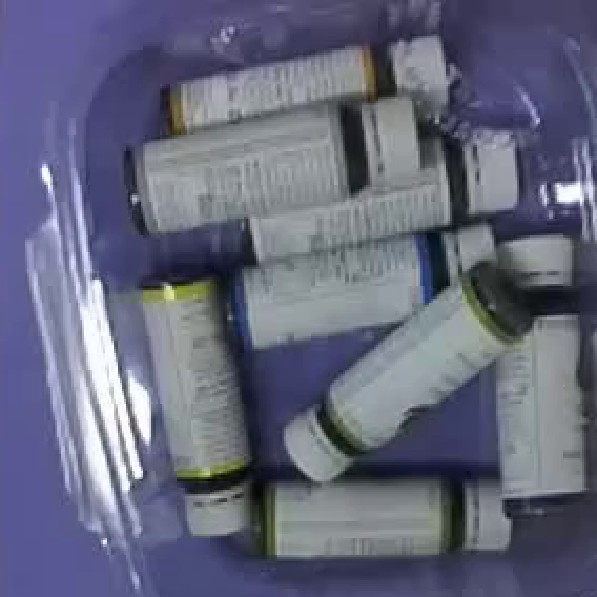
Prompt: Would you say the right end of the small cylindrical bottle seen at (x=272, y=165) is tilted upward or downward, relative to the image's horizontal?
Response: upward

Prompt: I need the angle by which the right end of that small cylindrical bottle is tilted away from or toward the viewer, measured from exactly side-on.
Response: 8 degrees away from the viewer

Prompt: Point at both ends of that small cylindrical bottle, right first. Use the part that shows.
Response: (x=419, y=132) and (x=129, y=198)

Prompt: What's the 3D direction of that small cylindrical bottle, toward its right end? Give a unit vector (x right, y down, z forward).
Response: [0.97, -0.20, 0.14]

